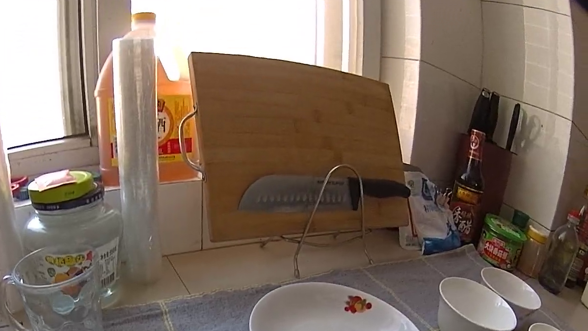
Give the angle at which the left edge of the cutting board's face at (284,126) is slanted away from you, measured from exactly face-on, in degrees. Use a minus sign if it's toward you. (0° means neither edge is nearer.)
-33
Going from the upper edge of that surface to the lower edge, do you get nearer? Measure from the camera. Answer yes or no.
Yes
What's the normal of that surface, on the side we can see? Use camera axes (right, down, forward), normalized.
x=0.54, y=-0.18, z=-0.82
